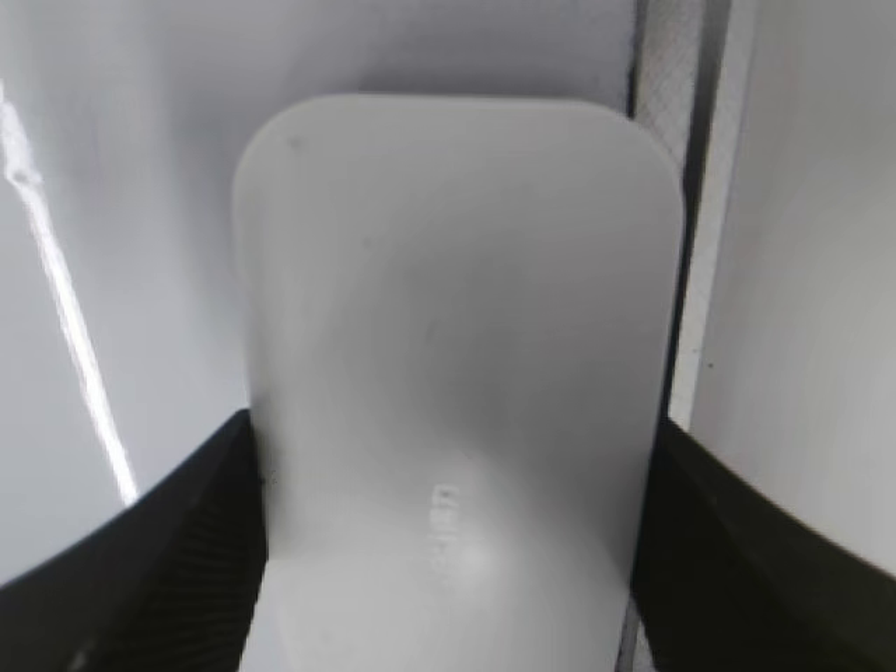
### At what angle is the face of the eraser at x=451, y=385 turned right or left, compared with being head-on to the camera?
left by 3°

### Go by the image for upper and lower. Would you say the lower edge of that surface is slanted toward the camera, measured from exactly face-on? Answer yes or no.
no

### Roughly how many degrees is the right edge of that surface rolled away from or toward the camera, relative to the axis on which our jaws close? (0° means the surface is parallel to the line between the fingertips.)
toward by 4°

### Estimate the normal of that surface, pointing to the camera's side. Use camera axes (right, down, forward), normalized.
(-0.05, 0.37, -0.93)

